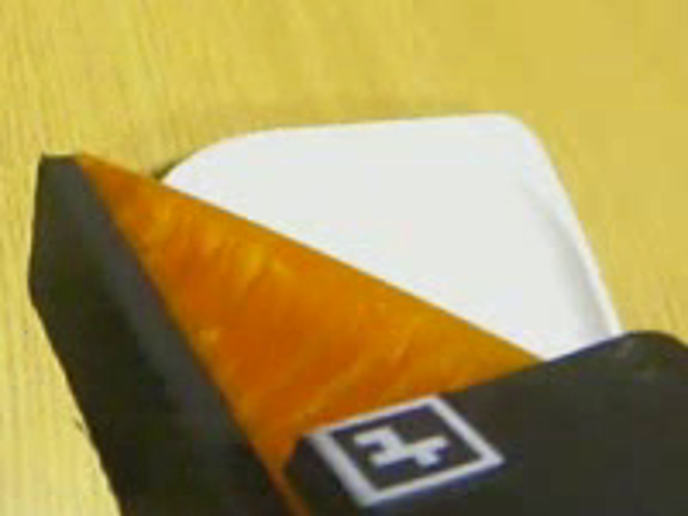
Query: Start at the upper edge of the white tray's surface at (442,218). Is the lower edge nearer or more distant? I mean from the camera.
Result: Nearer
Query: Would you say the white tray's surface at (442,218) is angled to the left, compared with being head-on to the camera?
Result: No
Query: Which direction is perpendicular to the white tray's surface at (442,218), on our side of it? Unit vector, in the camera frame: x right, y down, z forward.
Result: (0.48, -0.39, -0.78)
